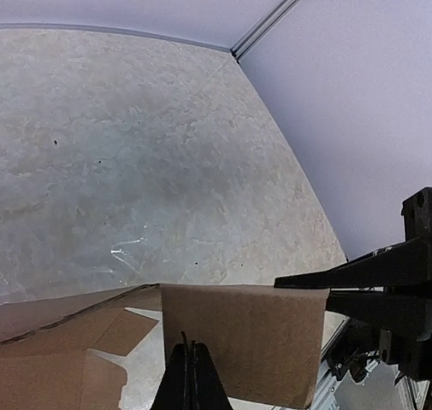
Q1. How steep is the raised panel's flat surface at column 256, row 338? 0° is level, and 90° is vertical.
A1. 64 degrees

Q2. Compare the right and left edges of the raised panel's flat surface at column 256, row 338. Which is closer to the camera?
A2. The right edge

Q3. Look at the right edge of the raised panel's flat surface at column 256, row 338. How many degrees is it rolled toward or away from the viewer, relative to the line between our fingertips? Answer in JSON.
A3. {"direction": "toward", "degrees": 26}

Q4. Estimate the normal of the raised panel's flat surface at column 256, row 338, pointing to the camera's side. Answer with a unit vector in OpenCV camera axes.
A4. (-0.34, 0.00, -0.94)

